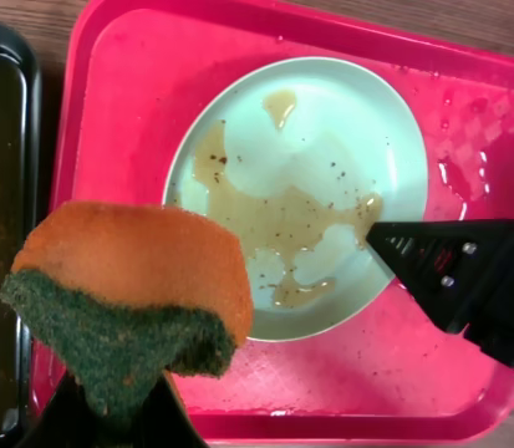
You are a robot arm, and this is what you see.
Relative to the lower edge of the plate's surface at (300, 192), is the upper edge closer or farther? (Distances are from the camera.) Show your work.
Normal (right, down, forward): (0.45, 0.23, -0.86)
Result: closer

